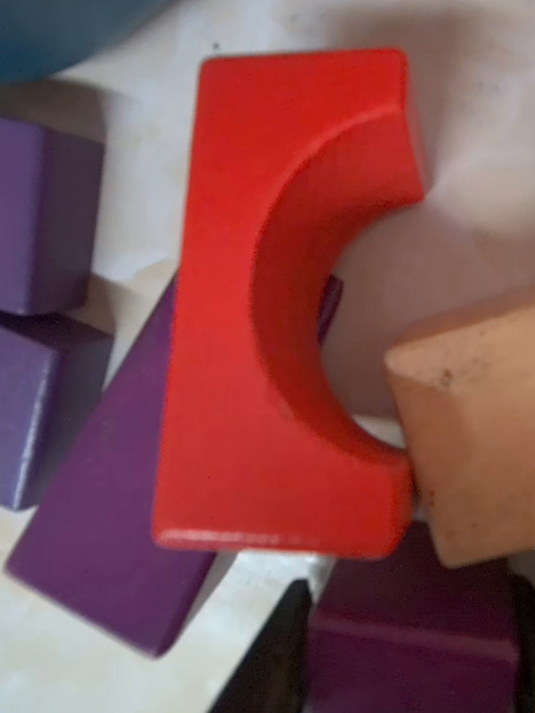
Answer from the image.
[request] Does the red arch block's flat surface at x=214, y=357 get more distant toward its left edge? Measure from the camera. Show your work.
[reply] Normal (right, down, forward): x=-0.38, y=-0.10, z=-0.92
Result: yep
